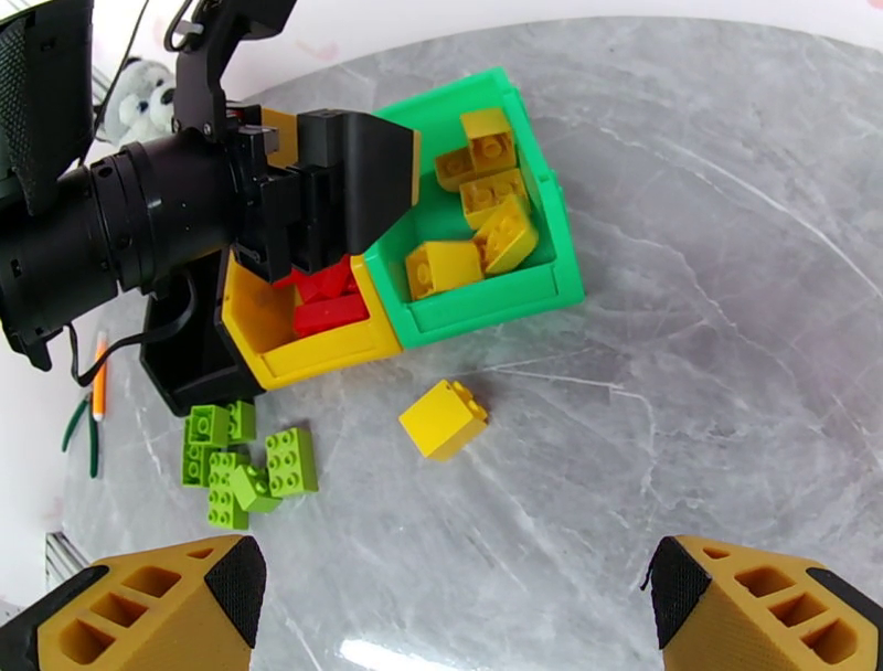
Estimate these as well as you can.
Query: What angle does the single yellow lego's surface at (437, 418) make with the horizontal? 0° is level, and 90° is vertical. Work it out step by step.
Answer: Normal (right, down, forward): (-0.37, -0.35, -0.86)
Up: (-0.36, -0.34, -0.87)
Result: 1°.
